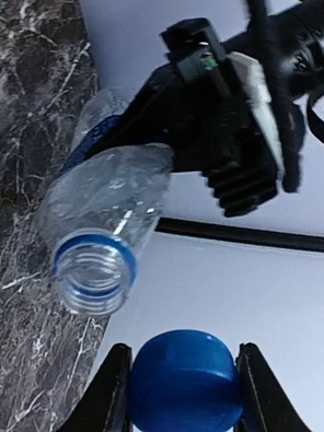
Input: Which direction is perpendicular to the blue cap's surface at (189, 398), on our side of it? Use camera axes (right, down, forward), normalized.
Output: x=-0.02, y=0.18, z=-0.98
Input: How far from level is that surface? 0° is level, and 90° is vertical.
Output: 74°
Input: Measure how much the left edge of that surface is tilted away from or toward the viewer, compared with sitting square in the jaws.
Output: toward the viewer by 3°
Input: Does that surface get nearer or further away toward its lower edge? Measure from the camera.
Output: further away
